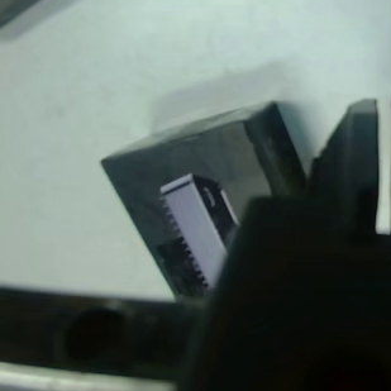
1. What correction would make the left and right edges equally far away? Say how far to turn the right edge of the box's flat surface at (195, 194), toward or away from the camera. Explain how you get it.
Normal (right, down, forward): x=-0.45, y=0.43, z=-0.78
Result: Turn it away from the camera by 30 degrees
